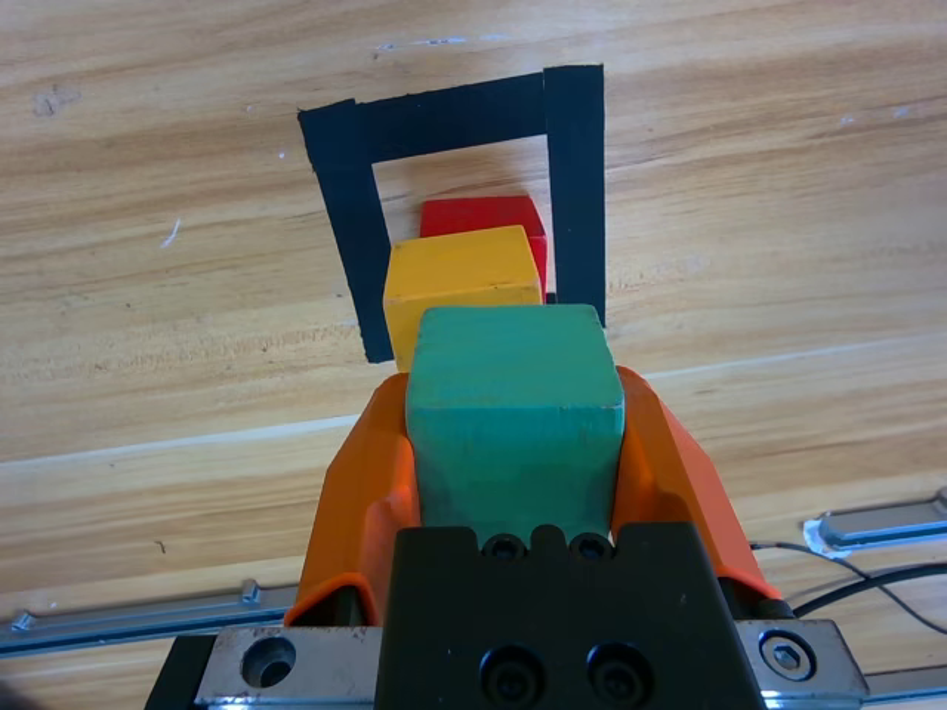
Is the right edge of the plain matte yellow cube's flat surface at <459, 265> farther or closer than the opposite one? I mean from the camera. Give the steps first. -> Normal (right, down, forward): [-0.13, -0.81, -0.57]
Result: closer
